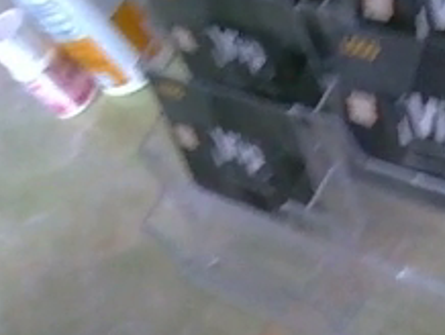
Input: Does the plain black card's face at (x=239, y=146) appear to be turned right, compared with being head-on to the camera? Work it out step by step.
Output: Normal (right, down, forward): (-0.78, 0.34, -0.52)
Result: No
